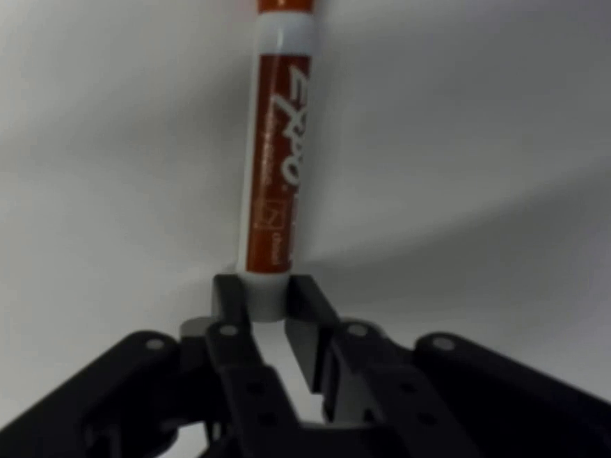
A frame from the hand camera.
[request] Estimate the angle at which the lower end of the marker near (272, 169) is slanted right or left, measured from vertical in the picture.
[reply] left by 5 degrees
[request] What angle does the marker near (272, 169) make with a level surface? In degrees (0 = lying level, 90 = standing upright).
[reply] 6 degrees
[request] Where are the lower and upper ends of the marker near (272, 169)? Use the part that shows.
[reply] (259, 321) and (288, 0)
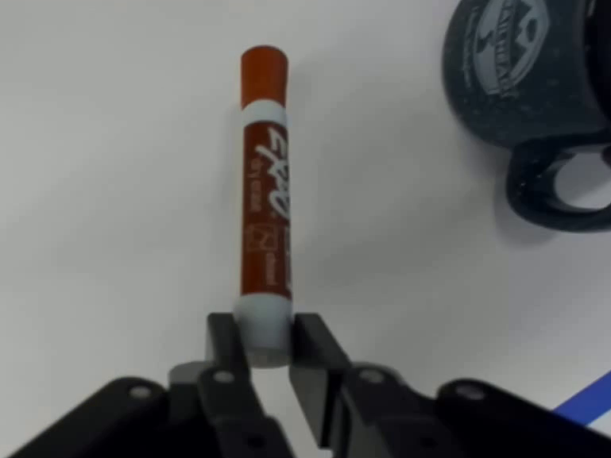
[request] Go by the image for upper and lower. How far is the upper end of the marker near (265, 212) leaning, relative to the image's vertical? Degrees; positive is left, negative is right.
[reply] 0
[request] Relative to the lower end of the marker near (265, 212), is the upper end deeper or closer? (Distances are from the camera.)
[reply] deeper
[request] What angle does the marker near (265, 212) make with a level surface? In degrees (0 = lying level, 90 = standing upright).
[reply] 34 degrees
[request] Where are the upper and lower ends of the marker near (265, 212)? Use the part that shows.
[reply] (263, 46) and (266, 367)
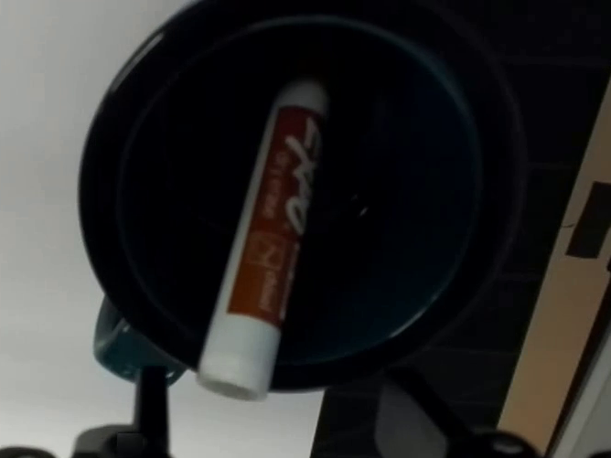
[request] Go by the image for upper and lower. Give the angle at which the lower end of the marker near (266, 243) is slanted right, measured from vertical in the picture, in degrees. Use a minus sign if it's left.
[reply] -15
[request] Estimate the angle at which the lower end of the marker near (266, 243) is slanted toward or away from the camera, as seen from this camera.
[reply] toward by 26 degrees
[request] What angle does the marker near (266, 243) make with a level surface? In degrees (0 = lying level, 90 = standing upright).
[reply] 44 degrees
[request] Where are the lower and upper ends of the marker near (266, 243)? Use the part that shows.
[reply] (226, 395) and (309, 78)
